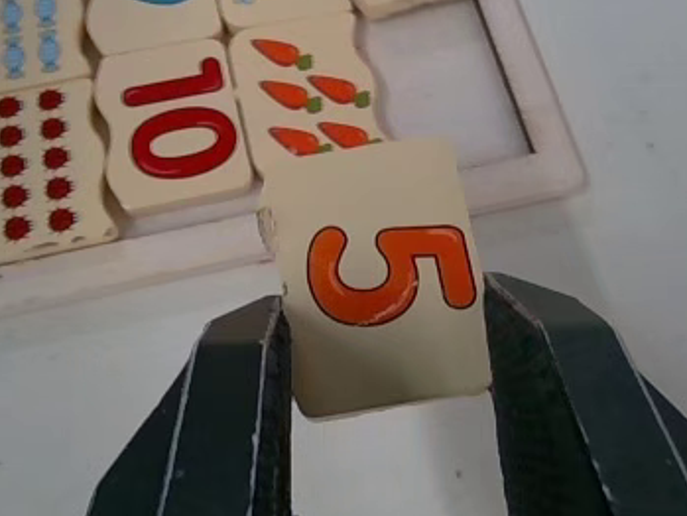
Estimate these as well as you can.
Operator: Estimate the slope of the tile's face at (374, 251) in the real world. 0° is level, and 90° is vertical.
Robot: 4°
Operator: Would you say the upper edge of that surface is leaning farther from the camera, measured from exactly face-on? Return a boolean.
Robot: True
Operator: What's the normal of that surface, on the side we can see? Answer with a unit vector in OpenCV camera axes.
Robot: x=0.01, y=-0.27, z=-0.96
